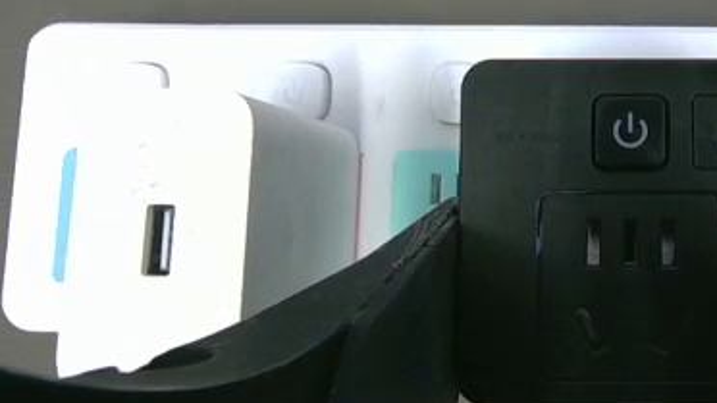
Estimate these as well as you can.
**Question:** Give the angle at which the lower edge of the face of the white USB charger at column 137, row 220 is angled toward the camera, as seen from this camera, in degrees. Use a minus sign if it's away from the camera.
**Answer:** 2

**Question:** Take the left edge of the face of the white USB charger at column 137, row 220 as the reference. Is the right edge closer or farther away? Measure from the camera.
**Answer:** closer

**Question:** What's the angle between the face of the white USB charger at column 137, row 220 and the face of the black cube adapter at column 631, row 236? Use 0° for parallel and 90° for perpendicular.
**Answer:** 5°

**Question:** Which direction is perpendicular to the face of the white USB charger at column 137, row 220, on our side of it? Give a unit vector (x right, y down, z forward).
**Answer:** (-0.41, -0.04, -0.91)

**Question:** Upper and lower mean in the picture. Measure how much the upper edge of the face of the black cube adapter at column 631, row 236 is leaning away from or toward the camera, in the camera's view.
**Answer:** 4° toward the camera

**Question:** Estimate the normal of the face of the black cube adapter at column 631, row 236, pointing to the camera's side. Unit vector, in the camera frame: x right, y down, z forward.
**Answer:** (-0.34, 0.02, -0.94)

